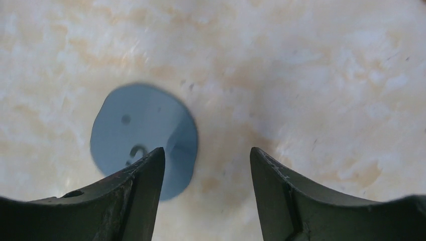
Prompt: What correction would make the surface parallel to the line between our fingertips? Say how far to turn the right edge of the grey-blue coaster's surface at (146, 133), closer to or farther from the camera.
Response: turn it 6 deg farther from the camera

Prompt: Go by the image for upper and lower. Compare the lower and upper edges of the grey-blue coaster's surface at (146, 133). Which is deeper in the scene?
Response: the lower edge

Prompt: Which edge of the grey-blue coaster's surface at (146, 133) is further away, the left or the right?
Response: the left edge

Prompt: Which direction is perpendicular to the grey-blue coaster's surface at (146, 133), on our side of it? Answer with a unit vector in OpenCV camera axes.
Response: (-0.10, 0.13, -0.99)

